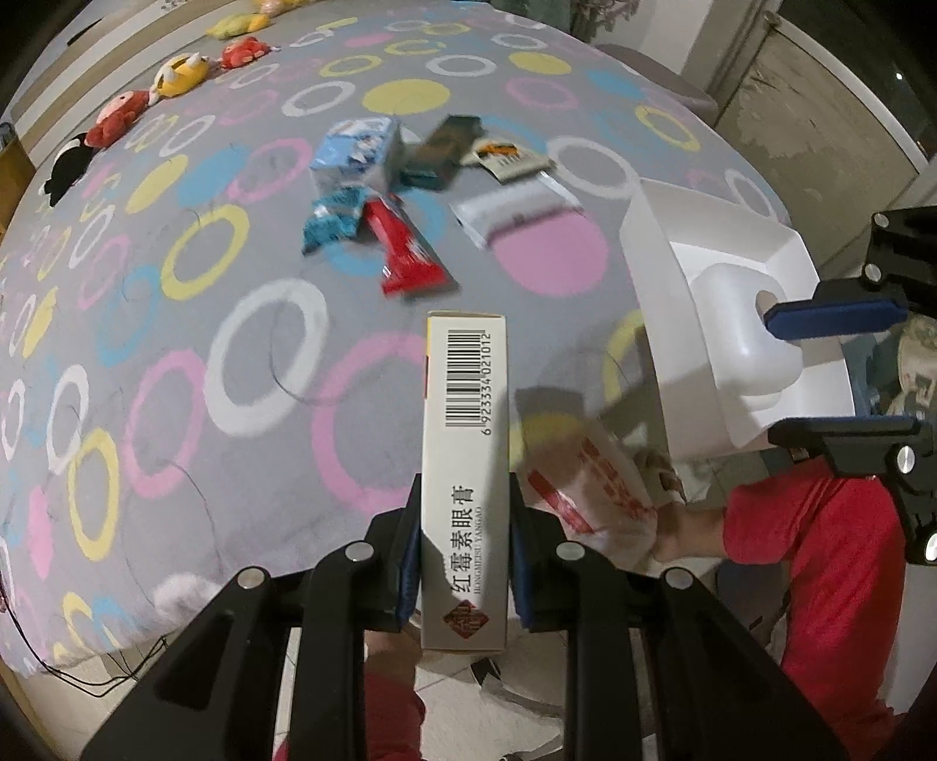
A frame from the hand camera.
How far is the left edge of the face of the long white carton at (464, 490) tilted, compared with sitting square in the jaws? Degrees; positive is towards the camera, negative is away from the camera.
-1
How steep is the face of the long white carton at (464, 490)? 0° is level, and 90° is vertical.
4°
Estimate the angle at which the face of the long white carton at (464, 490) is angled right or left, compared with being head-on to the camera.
0°
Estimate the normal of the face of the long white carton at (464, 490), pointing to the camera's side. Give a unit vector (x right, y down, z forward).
(0.00, -0.30, -0.95)
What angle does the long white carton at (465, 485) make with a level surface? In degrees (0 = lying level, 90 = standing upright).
2°
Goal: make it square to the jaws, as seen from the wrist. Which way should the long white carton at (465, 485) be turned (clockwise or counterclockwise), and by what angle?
Turn it 1° counterclockwise
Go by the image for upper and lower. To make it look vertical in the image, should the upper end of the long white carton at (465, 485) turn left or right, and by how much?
Turn it 1° left
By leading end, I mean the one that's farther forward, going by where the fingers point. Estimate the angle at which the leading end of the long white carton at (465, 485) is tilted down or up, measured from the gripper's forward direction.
59° up
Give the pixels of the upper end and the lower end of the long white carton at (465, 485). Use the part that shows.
(469, 312) and (460, 655)
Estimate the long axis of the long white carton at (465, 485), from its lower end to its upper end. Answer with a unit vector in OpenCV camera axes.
(0.02, -0.95, 0.30)
